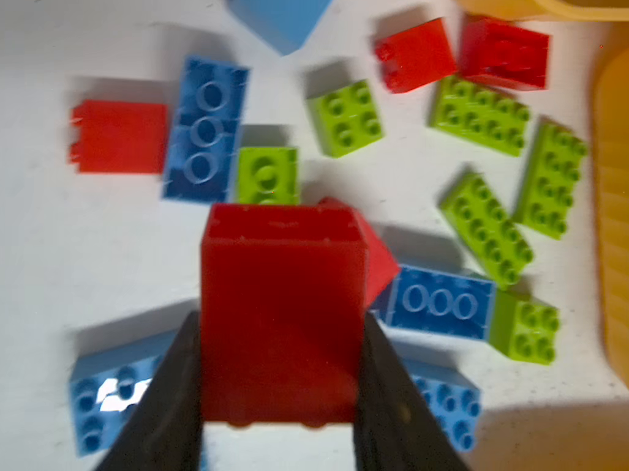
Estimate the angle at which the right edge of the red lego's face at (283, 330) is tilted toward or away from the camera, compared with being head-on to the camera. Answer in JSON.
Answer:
{"direction": "away", "degrees": 2}
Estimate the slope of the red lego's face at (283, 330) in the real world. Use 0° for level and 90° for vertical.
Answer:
17°
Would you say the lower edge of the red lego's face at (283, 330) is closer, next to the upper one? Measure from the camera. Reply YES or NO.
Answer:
NO
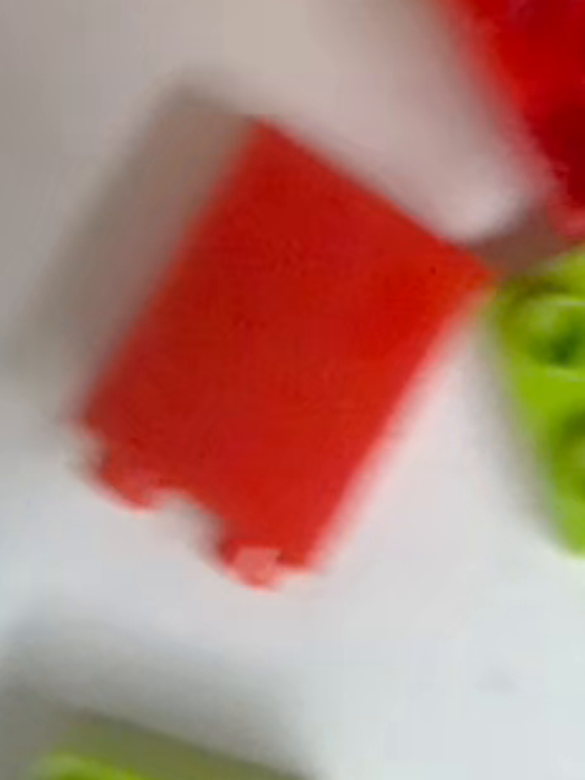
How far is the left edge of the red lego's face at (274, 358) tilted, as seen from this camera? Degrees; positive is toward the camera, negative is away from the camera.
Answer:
-5
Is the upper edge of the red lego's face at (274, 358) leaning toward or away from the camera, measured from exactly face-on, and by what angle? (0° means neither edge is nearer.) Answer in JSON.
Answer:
{"direction": "toward", "degrees": 1}
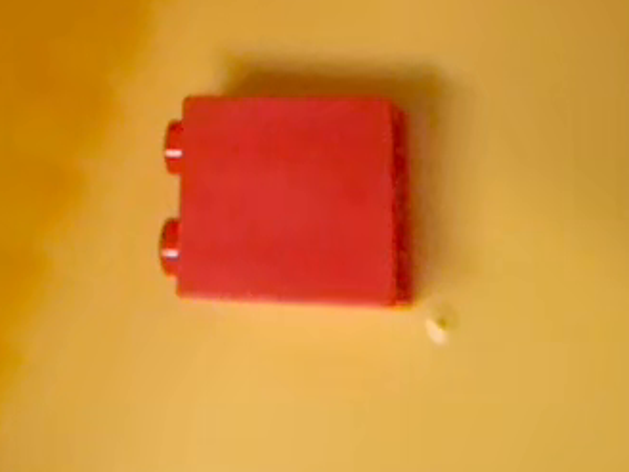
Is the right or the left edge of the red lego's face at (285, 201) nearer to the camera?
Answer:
right
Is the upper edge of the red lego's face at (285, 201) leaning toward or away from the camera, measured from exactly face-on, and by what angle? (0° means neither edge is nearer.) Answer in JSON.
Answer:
{"direction": "away", "degrees": 4}
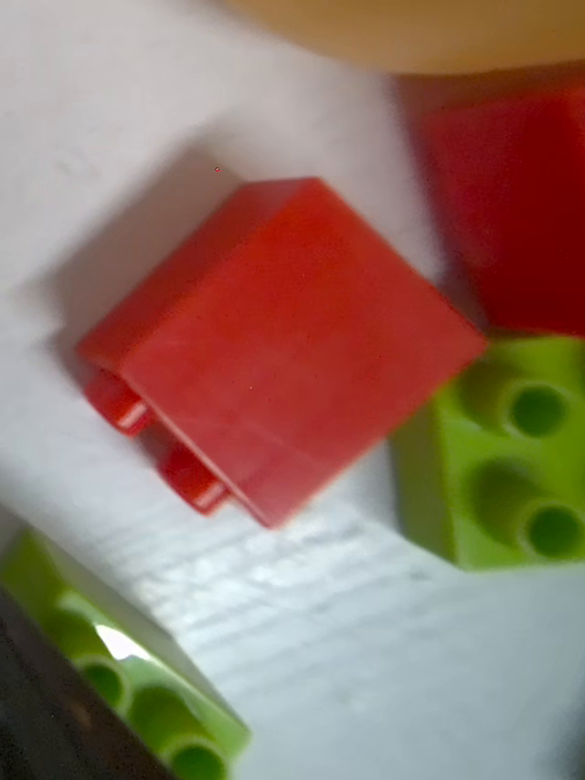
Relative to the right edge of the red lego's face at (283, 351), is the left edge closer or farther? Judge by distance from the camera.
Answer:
closer
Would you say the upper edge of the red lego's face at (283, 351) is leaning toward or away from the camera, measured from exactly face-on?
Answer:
toward
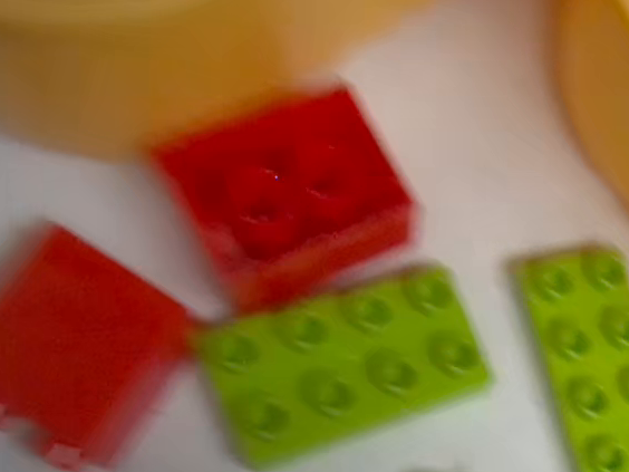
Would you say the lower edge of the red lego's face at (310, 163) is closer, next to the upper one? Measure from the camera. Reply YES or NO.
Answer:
YES
